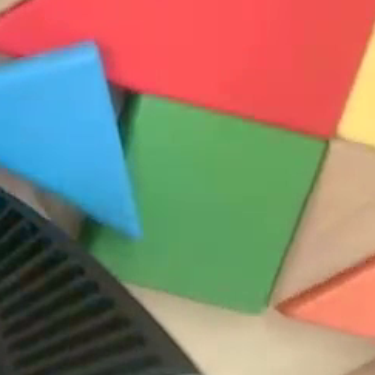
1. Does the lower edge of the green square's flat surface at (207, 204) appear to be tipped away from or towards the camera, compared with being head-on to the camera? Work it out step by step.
Normal (right, down, forward): (0.31, 0.32, -0.89)
Result: away
